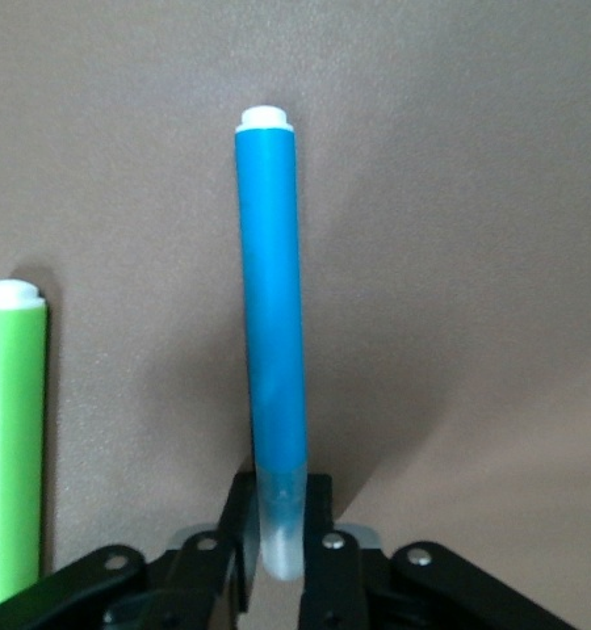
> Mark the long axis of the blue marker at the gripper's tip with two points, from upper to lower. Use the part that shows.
(266, 105) and (287, 580)
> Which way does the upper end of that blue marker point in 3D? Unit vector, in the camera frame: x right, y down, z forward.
x=-0.04, y=-0.98, z=-0.20
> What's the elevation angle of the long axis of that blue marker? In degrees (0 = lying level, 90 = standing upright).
2 degrees.
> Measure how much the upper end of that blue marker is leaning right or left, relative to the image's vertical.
3 degrees left.
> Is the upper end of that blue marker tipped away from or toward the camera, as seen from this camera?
Toward the camera.
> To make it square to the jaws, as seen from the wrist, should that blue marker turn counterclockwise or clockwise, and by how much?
Turn it 1 degree clockwise.
